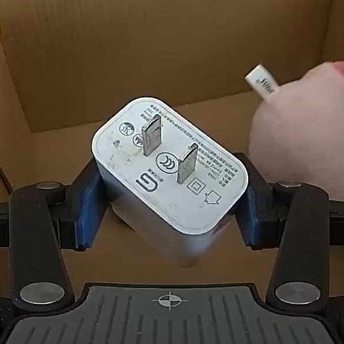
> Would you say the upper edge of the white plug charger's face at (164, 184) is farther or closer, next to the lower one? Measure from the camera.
Farther.
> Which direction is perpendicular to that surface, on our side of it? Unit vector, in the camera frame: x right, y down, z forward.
x=0.02, y=-0.41, z=-0.91
